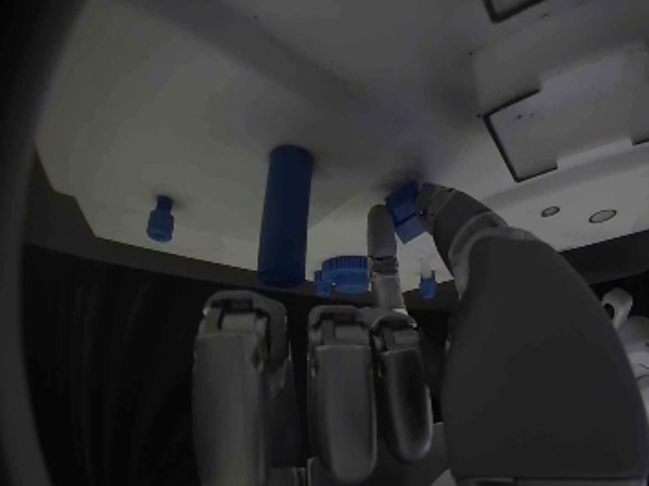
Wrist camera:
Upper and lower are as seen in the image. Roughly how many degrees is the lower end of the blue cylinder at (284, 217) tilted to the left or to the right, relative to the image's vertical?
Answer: Left by 6 degrees.
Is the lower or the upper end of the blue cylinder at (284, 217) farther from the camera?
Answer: Upper.
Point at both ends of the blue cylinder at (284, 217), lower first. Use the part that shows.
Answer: (280, 287) and (294, 146)
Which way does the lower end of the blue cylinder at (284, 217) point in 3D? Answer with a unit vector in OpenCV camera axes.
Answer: [-0.05, 0.96, -0.28]
